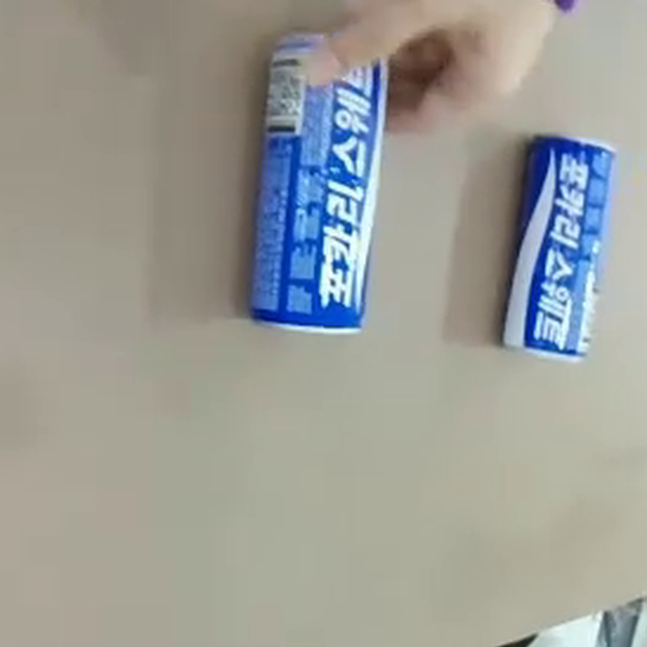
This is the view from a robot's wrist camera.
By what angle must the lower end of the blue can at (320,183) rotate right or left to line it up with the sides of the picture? turn it 6 degrees right
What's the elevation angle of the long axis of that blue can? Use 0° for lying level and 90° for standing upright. 0 degrees
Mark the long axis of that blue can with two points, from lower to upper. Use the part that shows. (304,330) and (334,37)
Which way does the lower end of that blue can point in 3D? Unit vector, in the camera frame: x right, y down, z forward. [-0.11, 0.99, 0.06]
